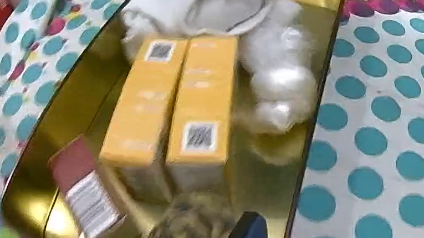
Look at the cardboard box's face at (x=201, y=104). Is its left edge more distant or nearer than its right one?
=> more distant
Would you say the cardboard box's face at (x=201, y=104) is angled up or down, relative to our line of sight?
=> up
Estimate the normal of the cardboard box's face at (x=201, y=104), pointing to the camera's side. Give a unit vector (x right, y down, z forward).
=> x=-0.11, y=-0.57, z=-0.82
